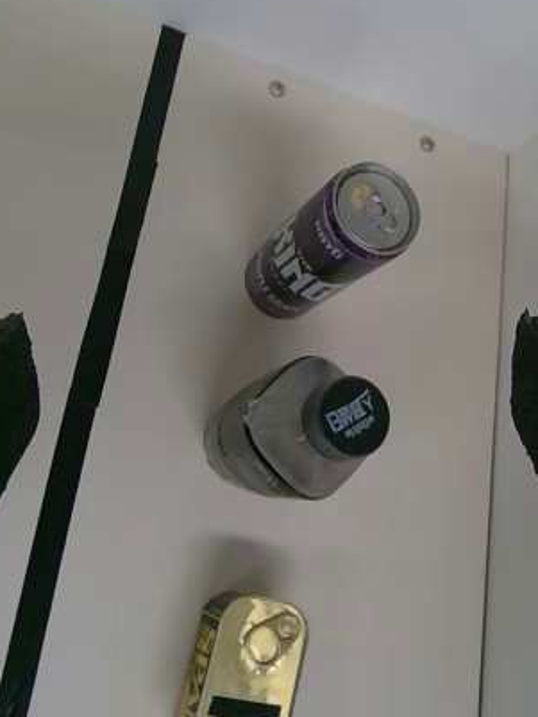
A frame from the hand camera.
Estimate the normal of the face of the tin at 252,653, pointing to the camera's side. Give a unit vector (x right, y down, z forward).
[0.31, -0.15, -0.94]

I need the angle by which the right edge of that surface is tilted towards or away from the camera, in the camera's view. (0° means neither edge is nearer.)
Away by 17°

